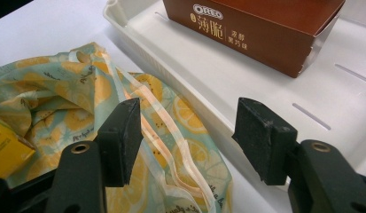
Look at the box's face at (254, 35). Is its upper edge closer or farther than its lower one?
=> closer
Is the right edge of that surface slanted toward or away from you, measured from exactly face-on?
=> toward
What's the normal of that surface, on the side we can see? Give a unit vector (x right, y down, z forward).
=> [-0.67, 0.70, -0.22]
